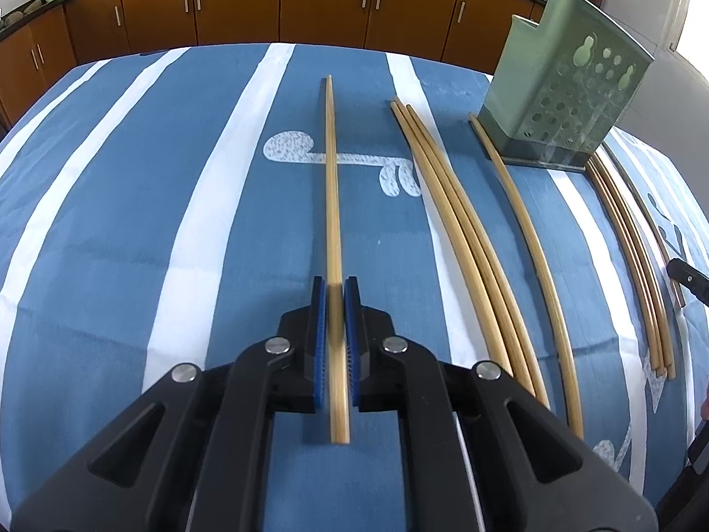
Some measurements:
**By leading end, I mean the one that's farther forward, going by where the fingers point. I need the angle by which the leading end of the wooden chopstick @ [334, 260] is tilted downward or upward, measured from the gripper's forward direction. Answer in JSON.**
{"direction": "up", "degrees": 36}

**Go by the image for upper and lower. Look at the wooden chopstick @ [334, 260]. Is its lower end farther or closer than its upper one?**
closer

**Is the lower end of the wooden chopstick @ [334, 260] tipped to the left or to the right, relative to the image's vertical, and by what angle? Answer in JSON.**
{"direction": "right", "degrees": 2}

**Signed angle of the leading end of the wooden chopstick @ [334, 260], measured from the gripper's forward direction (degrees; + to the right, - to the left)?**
-2

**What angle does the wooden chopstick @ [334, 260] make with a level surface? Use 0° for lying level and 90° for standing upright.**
0 deg

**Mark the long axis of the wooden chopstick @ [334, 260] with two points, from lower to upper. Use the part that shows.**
[340, 443] and [329, 75]

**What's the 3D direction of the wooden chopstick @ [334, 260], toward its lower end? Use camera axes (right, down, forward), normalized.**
(0.06, 0.88, -0.48)

